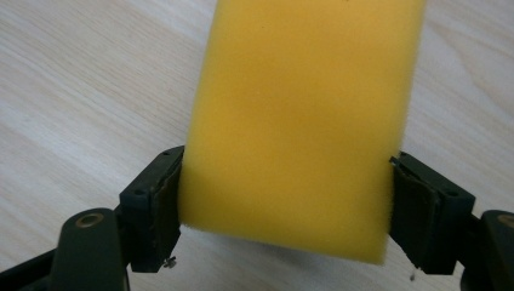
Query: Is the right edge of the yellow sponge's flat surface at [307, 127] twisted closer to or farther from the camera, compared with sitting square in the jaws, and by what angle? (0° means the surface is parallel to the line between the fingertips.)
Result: closer to the camera by 1 degree
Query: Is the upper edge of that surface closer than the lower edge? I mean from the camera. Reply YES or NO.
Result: NO
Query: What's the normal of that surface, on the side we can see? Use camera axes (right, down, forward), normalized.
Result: x=-0.01, y=-0.08, z=-1.00
